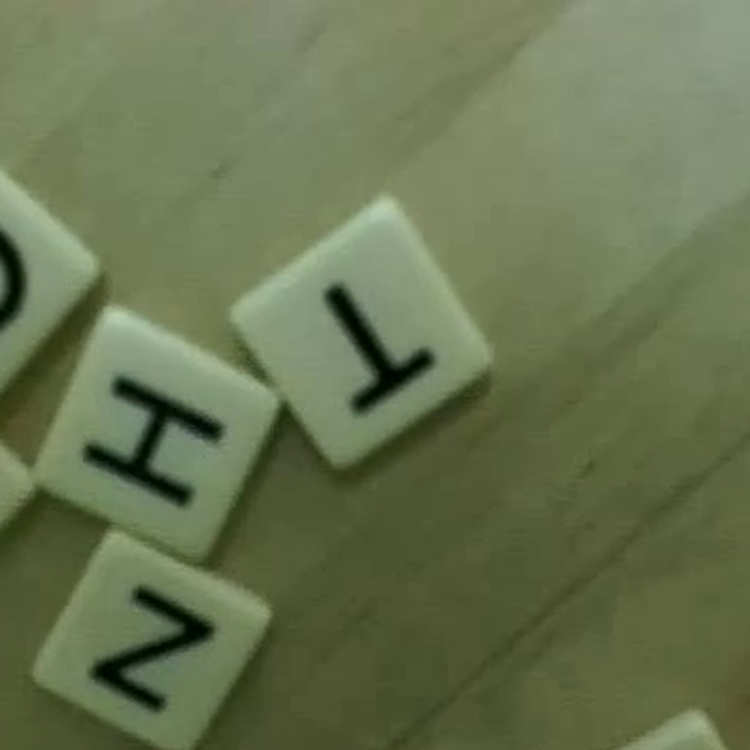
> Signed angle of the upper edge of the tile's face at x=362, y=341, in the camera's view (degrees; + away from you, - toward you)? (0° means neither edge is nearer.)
-8
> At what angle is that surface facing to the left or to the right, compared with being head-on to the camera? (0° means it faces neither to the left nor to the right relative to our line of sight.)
right by 2°
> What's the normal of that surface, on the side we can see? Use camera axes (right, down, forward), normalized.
x=0.04, y=0.16, z=-0.99
